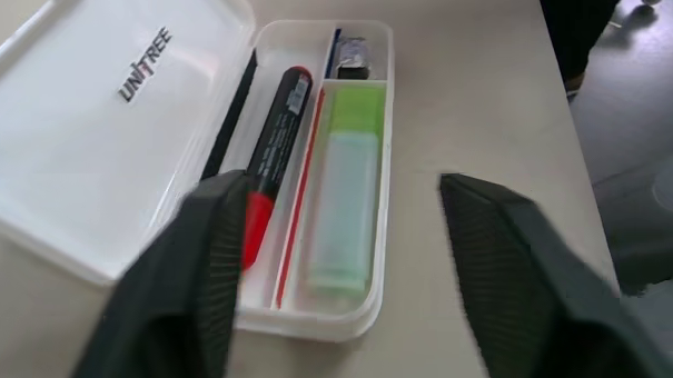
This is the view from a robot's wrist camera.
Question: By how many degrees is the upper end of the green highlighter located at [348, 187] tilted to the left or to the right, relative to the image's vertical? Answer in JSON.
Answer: {"direction": "right", "degrees": 6}

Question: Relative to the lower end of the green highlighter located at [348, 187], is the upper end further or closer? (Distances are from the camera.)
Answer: Further.

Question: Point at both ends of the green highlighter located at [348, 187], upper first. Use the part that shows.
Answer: [359, 83] and [337, 294]

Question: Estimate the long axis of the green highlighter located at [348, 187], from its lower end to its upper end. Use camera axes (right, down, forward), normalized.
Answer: [0.10, -0.83, 0.55]

